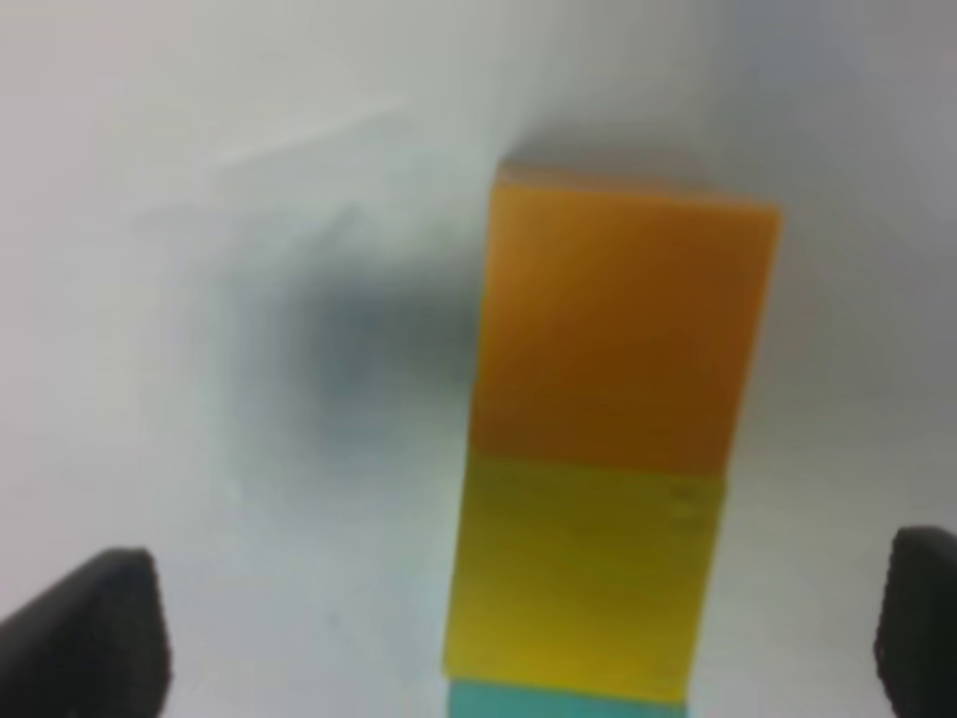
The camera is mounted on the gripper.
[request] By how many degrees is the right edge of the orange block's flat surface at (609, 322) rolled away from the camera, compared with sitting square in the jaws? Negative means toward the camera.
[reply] -4
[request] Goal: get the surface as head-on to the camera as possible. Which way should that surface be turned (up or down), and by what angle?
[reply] turn it 13° up
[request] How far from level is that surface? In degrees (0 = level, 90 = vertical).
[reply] 2°
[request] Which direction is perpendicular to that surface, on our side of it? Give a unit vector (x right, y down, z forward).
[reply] x=-0.03, y=0.26, z=-0.97
